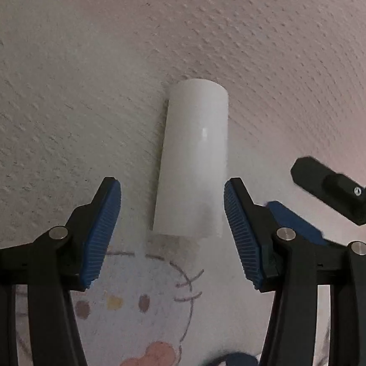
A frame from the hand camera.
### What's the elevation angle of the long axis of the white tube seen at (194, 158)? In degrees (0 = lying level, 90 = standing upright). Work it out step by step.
Ends: upper (199, 79); lower (188, 237)
Axis, lower to upper (right, down, forward): x=0.08, y=-0.98, z=0.19
Up: x=0.65, y=-0.10, z=-0.75
Result: 1 degree.

